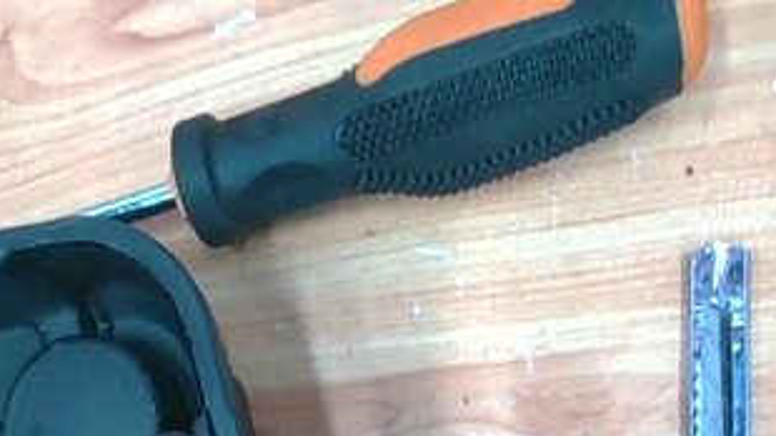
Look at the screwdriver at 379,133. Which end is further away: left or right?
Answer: Left
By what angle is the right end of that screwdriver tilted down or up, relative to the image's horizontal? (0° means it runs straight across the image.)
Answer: Up by 14 degrees
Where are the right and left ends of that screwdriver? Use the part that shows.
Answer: 709,50 and 84,208
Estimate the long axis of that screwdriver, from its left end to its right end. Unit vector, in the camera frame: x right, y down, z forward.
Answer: x=0.97, y=-0.19, z=-0.16
